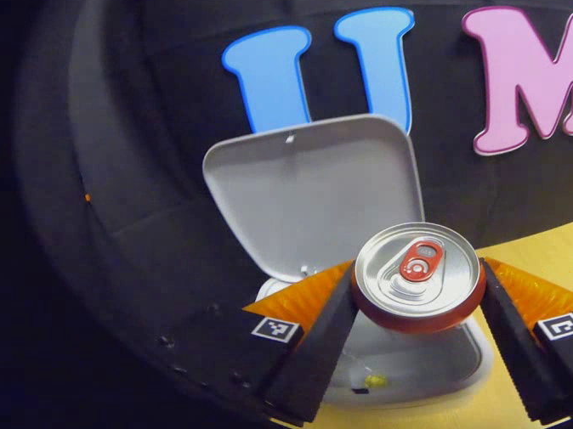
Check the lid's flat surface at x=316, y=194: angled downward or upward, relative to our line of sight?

down

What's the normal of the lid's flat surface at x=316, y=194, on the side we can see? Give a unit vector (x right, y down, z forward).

x=-0.20, y=0.62, z=-0.76

